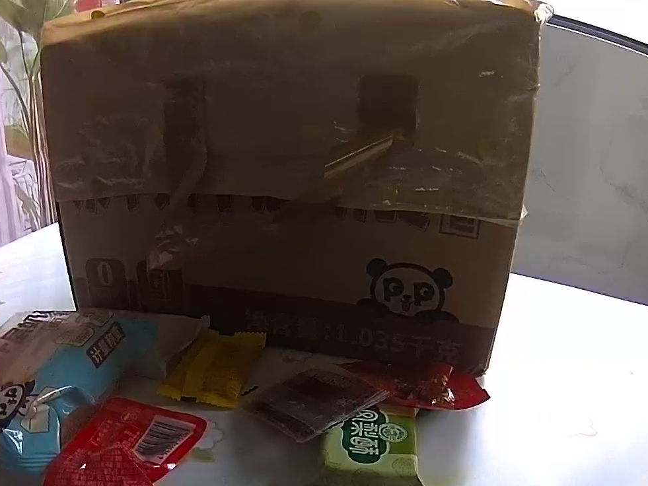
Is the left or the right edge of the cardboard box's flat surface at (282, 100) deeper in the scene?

the left edge

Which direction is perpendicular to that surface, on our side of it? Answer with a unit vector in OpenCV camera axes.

x=-0.26, y=0.30, z=-0.92

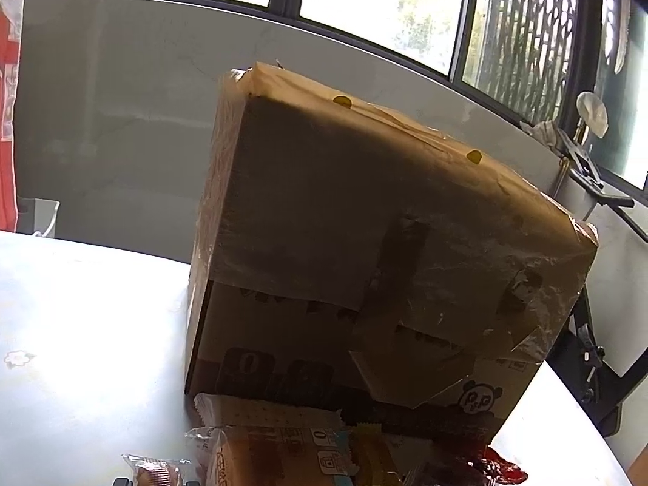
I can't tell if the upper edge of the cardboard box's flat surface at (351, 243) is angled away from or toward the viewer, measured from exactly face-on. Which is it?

toward the viewer

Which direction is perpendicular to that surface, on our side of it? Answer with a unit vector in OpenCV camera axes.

x=0.21, y=0.35, z=-0.91

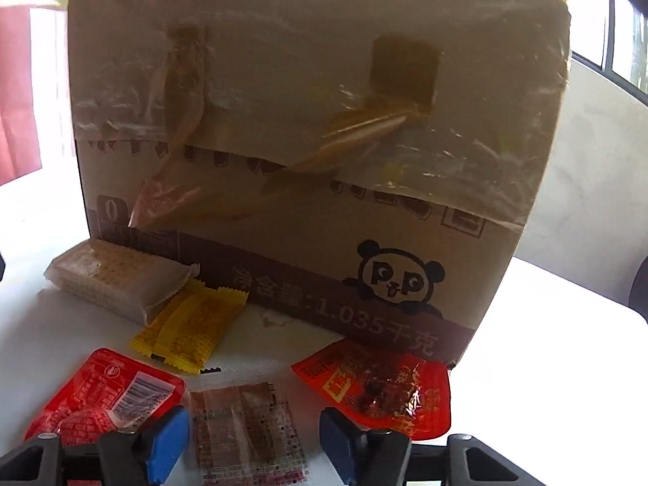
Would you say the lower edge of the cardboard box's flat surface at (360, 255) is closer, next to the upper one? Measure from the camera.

no

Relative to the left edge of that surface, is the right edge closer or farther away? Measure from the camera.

closer

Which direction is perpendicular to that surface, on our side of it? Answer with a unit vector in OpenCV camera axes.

x=-0.31, y=0.41, z=-0.85

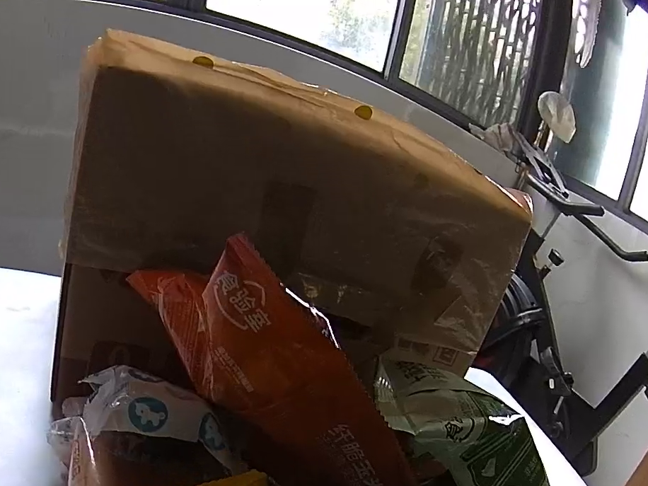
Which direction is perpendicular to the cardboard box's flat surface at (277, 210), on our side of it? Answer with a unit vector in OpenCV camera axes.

x=0.35, y=0.30, z=-0.89

